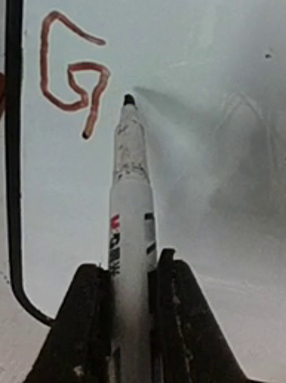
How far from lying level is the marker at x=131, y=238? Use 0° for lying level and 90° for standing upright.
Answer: 25°
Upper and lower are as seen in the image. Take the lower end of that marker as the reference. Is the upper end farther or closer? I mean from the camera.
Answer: Farther
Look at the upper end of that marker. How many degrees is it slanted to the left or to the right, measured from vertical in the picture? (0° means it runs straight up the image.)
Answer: 0°
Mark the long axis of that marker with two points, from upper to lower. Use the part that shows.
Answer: x=130, y=95 and x=132, y=382
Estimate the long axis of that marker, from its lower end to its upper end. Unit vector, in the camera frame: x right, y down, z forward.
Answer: (-0.02, -0.69, 0.72)
